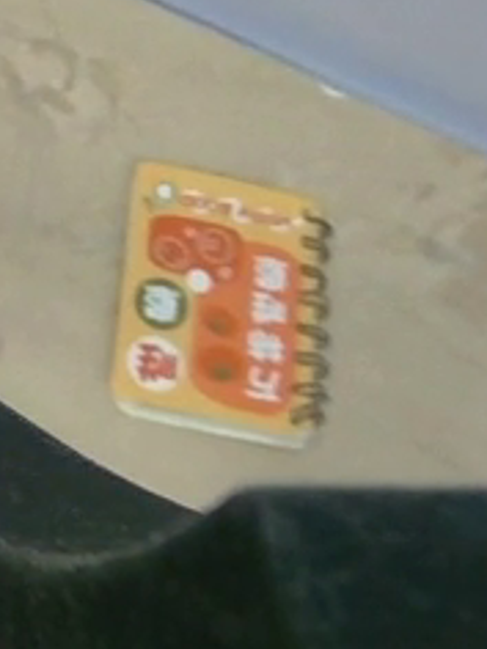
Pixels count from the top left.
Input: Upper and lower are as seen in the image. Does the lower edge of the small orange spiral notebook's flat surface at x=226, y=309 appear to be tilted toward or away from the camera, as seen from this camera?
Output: toward
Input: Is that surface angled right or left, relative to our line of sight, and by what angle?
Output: right by 23°
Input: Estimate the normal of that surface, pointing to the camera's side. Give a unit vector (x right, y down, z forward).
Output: (0.40, -0.24, -0.89)
